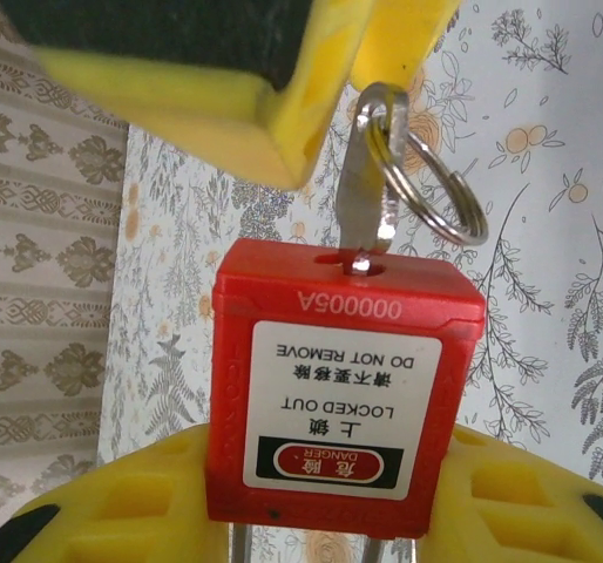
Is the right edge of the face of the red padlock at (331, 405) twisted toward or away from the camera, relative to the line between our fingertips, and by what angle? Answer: 0°.
